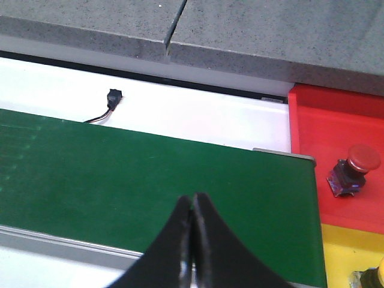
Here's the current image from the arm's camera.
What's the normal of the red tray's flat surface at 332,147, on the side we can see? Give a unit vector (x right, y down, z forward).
[0.06, -0.62, -0.78]
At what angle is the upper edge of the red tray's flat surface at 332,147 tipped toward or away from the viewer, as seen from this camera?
away by 42°
